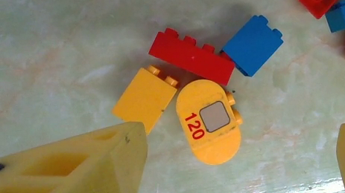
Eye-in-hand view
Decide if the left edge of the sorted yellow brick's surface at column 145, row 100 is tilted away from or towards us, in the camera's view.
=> away
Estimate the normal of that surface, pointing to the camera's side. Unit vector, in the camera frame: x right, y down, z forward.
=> x=-0.08, y=0.09, z=-0.99
